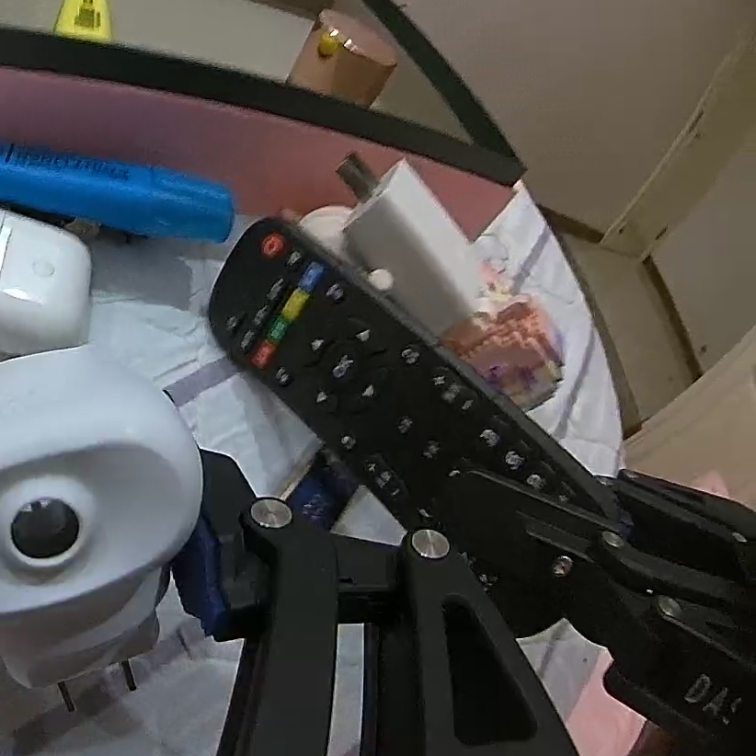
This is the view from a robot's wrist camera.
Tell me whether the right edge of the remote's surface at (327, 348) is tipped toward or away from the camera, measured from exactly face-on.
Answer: Toward.
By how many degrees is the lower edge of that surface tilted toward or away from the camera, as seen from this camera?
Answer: Away by 6°.
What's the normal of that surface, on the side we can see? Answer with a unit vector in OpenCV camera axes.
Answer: x=-0.38, y=0.14, z=-0.92
